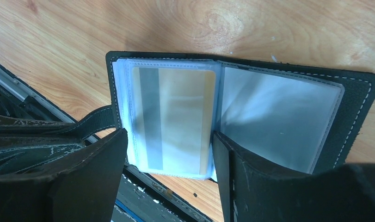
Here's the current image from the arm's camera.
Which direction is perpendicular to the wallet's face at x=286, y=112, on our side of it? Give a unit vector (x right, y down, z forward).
[-0.43, 0.32, -0.85]
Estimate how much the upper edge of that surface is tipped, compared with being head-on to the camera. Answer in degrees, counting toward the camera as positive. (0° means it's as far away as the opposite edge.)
19
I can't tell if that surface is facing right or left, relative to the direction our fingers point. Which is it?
left
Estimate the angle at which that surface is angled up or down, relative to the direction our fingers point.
30 degrees up
